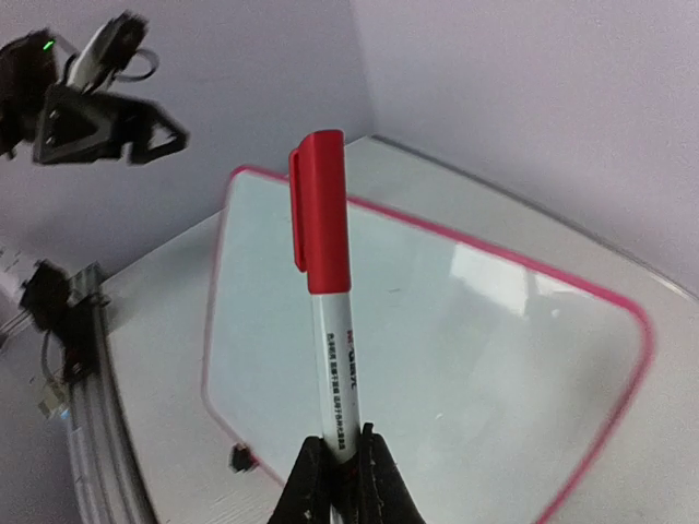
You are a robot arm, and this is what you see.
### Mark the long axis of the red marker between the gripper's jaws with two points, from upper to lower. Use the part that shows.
[312, 131] and [348, 462]

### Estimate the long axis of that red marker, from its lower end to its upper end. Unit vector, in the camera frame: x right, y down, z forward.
[-0.11, -0.99, 0.06]

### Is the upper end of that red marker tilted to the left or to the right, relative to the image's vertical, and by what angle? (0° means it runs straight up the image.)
6° left

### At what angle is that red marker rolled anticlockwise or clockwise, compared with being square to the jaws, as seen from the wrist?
7° anticlockwise

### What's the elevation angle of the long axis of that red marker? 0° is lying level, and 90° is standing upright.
44°

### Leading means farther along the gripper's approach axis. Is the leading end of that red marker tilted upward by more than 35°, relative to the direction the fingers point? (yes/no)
yes

